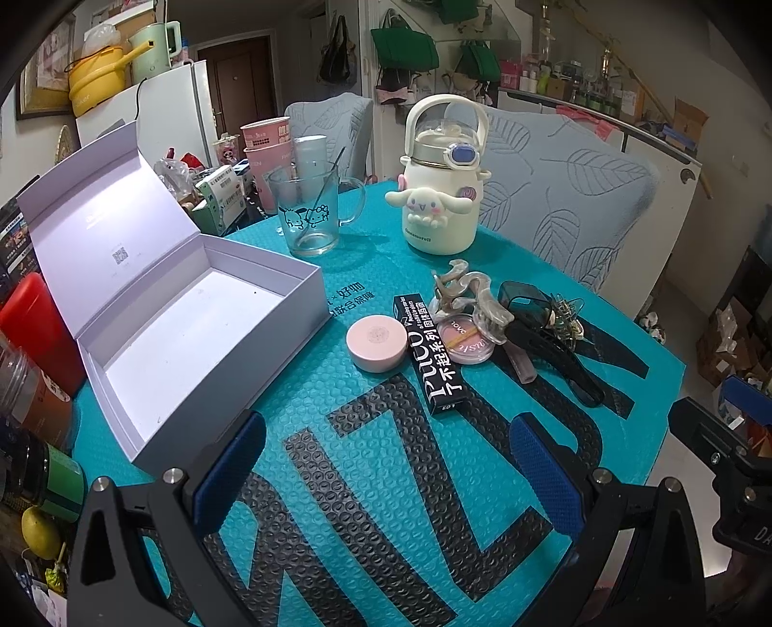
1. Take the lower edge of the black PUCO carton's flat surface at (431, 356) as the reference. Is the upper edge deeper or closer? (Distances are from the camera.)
Deeper.
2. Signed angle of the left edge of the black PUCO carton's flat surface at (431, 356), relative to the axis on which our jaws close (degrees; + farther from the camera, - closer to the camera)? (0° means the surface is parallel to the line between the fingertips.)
1
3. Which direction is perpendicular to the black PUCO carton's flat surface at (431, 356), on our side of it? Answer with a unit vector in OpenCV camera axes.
(0.00, -0.72, -0.70)
